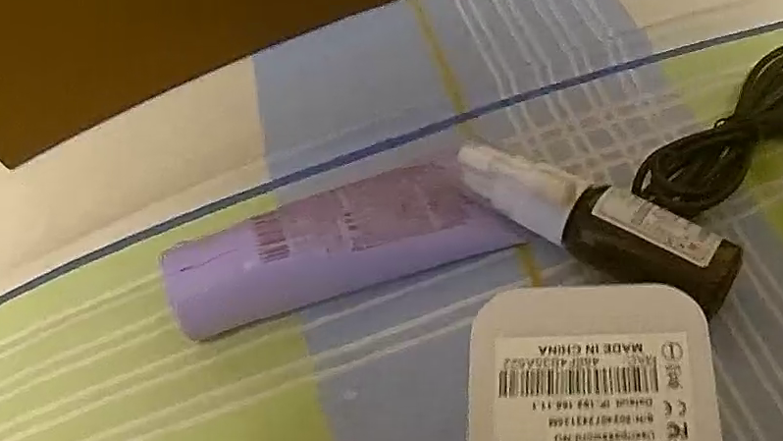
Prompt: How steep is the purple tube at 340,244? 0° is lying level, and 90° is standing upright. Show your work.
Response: Ends: right 514,190; left 169,303
Axis, left to right (right, down, forward): (0.94, -0.29, 0.21)
Up: (-0.20, -0.57, -0.80)
Result: 11°

